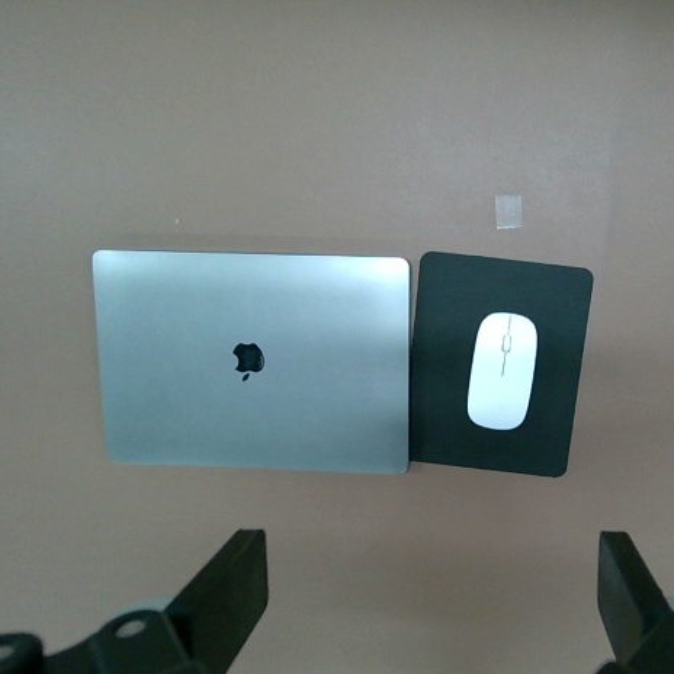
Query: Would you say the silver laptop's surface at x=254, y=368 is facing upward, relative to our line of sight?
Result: No
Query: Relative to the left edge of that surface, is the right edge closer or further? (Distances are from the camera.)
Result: Closer
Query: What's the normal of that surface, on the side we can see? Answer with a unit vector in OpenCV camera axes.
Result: [-0.27, 0.18, -0.95]
